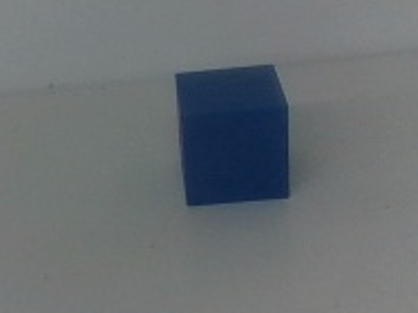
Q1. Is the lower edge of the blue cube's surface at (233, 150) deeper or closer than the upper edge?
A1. deeper

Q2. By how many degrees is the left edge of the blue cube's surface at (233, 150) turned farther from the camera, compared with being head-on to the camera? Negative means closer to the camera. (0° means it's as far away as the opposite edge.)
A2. -5

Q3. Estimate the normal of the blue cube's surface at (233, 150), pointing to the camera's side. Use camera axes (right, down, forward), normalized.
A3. [0.05, 0.61, -0.79]

